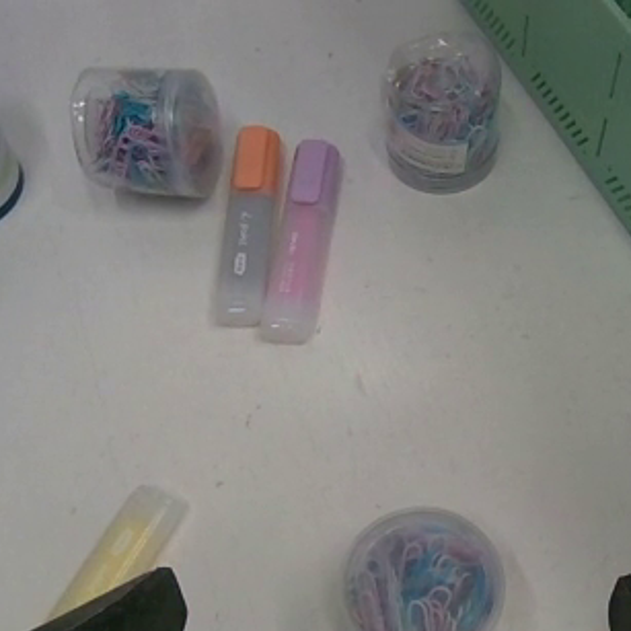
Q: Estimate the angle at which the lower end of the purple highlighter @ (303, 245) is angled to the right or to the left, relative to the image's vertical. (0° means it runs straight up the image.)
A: left by 10°
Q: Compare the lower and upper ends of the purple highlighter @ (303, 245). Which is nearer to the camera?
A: lower
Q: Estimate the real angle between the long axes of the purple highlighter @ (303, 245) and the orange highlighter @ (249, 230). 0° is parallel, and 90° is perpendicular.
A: 3°
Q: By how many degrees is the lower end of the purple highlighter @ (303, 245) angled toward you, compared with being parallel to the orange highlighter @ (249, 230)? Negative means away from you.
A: -1
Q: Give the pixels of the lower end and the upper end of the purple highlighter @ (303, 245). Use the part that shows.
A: (286, 344) and (321, 140)
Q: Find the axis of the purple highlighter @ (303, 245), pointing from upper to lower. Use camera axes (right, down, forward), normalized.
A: (-0.15, 0.85, -0.51)
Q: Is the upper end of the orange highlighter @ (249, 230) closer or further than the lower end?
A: further
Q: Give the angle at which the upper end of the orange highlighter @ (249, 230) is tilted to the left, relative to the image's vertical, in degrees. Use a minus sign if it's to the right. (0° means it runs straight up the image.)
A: -8
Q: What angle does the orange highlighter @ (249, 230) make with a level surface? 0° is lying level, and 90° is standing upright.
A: 3°
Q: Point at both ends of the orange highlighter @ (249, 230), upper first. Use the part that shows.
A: (263, 127) and (236, 327)
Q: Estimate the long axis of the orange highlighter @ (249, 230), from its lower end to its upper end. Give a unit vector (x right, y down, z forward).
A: (0.09, -0.85, 0.52)
